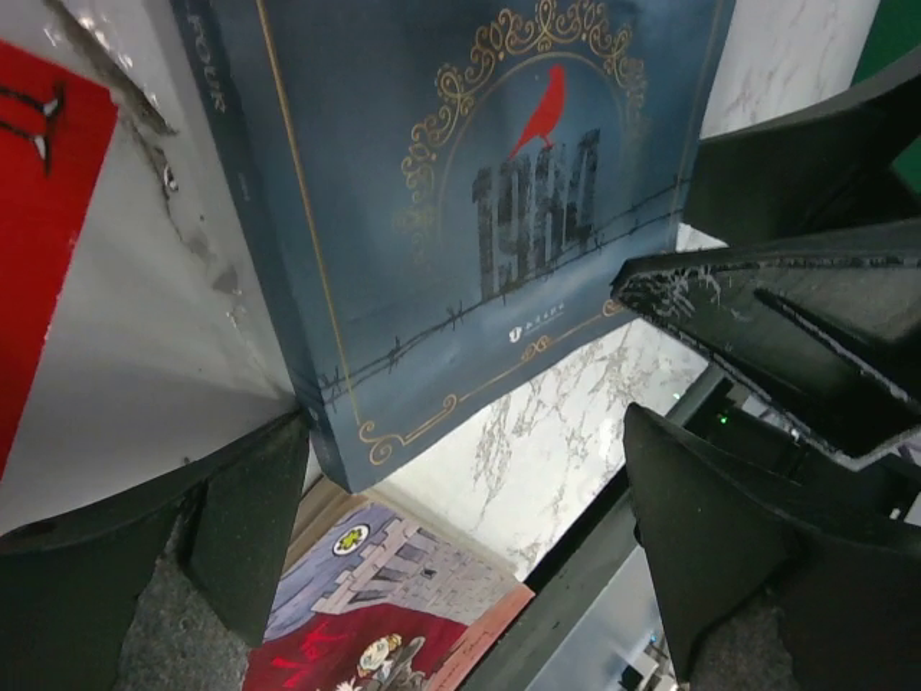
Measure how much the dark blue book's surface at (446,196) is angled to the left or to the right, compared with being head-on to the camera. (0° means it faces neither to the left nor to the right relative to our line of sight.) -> 40° to the right
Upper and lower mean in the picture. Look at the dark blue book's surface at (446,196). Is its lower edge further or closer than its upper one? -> Further
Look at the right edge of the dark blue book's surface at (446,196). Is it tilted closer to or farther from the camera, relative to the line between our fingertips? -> Farther from the camera
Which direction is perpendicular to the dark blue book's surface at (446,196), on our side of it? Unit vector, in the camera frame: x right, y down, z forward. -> x=0.63, y=0.45, z=-0.63
